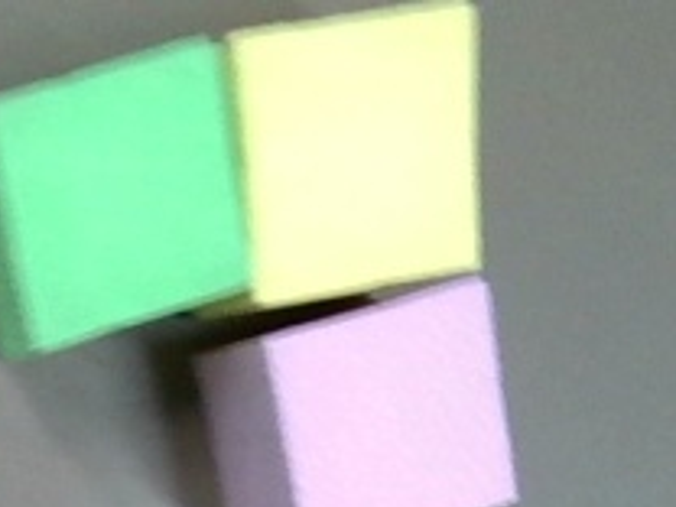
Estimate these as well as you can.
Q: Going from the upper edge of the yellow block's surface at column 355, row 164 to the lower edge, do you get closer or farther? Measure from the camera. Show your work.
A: Normal (right, down, forward): x=0.38, y=-0.10, z=-0.92
Result: closer
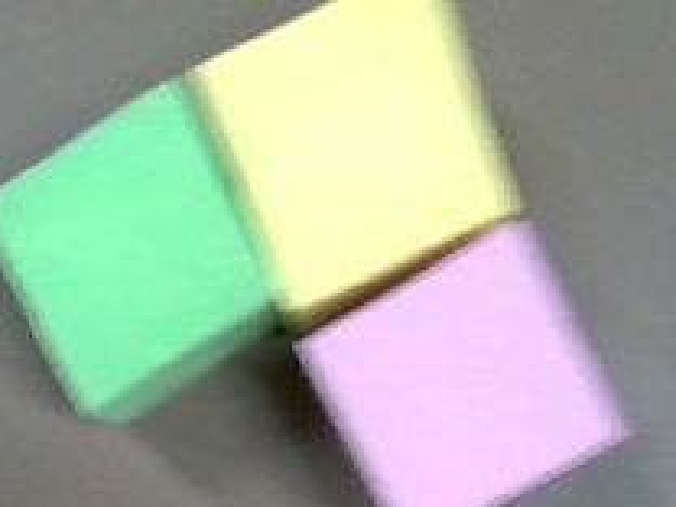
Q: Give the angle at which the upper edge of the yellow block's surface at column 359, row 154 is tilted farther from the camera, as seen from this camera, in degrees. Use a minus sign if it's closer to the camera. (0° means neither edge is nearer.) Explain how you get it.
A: Normal (right, down, forward): x=-0.01, y=-0.17, z=-0.99
Result: 13
